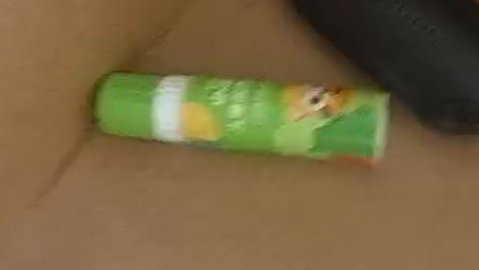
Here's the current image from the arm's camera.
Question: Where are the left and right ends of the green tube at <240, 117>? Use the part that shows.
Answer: <92, 101> and <388, 135>

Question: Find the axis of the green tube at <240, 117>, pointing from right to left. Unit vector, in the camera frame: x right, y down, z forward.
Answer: [-0.97, -0.12, 0.22]

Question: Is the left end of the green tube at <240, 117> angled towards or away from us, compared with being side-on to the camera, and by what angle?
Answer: away by 13 degrees

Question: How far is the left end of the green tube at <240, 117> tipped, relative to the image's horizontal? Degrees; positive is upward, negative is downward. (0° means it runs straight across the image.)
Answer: 6

